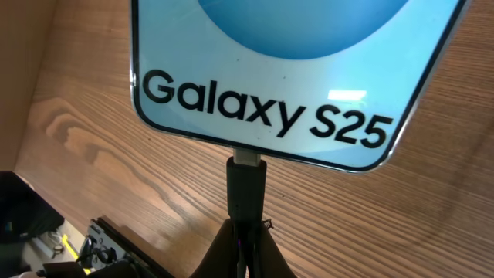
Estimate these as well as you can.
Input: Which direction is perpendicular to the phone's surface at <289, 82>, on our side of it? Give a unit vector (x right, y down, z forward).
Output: x=-0.10, y=0.37, z=-0.92
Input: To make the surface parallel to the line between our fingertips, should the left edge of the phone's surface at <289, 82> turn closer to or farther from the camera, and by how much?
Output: Turn it closer to the camera by 6°.
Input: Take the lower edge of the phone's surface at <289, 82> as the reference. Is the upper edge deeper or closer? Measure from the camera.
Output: Closer.
